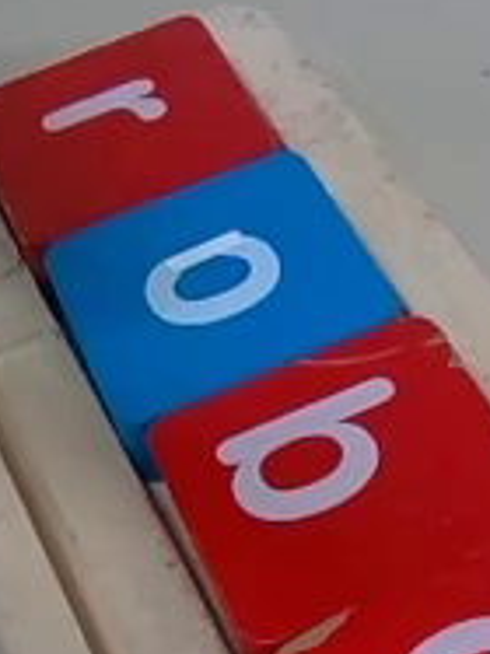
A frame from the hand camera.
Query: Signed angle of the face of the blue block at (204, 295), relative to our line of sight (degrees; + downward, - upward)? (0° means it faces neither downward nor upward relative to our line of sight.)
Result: -48
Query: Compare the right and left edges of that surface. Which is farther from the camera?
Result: The left edge
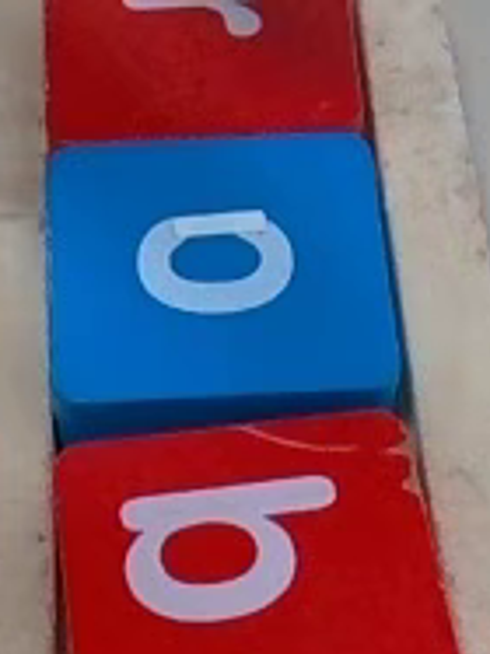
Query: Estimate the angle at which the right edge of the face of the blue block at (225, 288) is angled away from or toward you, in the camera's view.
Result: 0 degrees
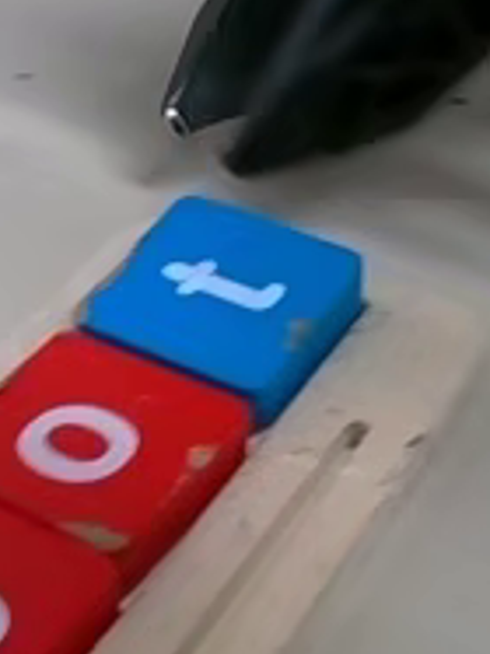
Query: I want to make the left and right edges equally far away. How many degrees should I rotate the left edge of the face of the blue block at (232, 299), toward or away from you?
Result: Turn it away from me by 3 degrees
